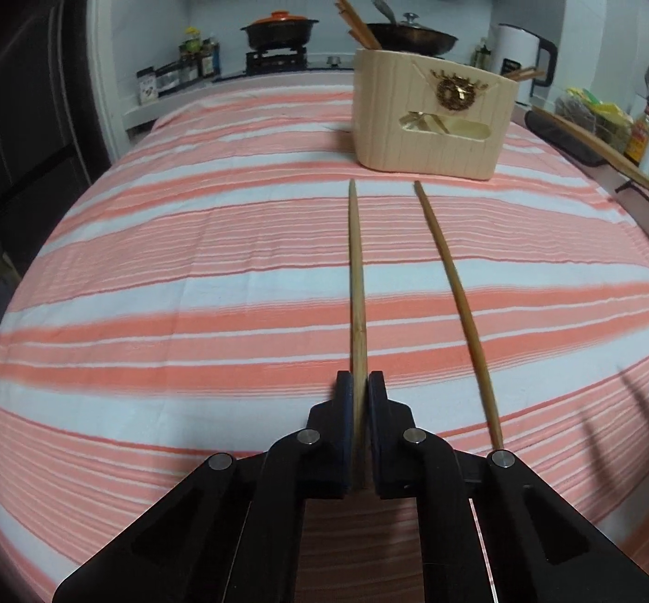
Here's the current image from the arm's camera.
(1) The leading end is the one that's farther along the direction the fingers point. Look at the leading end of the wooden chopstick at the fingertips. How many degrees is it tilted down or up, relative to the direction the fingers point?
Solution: up by 37°
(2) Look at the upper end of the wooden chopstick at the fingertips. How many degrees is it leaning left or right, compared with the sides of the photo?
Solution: left by 2°
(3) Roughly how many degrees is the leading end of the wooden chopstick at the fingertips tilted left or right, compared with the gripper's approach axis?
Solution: left by 1°
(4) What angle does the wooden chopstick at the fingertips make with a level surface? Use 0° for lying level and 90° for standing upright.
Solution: 1°
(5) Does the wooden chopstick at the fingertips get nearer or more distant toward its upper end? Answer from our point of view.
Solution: more distant
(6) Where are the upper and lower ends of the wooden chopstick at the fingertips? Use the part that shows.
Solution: (353, 179) and (362, 489)
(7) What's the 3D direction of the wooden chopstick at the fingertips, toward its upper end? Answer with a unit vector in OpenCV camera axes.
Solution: [0.05, -0.78, 0.63]
